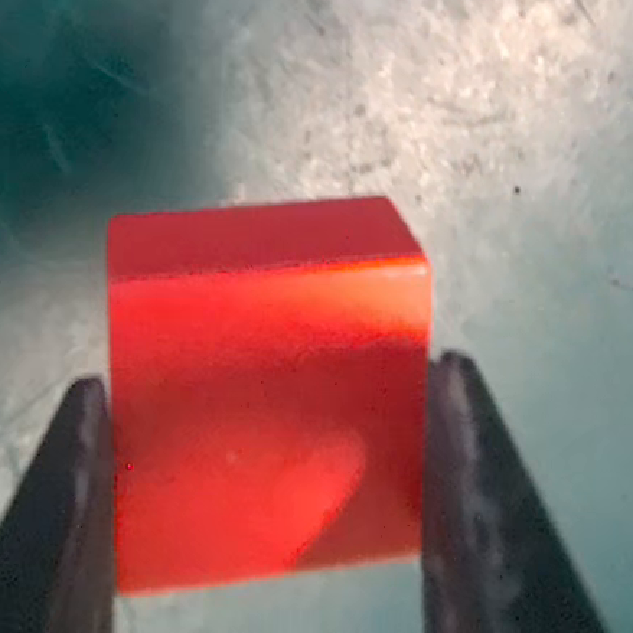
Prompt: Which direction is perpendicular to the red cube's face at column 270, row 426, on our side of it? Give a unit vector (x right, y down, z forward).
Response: [0.16, 0.45, -0.88]

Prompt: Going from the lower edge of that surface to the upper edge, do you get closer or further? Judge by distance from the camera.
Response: Closer.

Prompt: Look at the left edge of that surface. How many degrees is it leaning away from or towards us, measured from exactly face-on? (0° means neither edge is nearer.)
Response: Towards by 8°.

